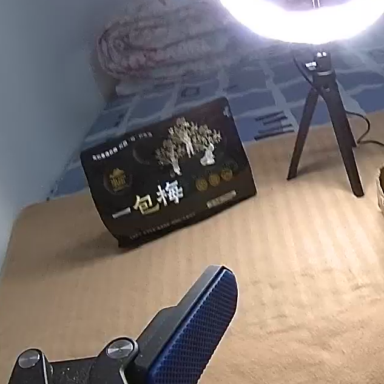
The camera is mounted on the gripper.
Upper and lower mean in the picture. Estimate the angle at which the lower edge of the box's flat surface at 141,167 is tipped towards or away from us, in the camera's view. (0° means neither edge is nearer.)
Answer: 8° away.
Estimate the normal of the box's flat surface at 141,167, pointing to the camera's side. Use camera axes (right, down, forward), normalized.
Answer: [0.05, 0.20, -0.98]
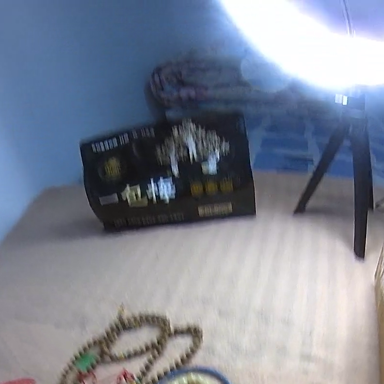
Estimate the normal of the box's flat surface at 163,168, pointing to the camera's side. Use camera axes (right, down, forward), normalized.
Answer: [-0.13, 0.06, -0.99]
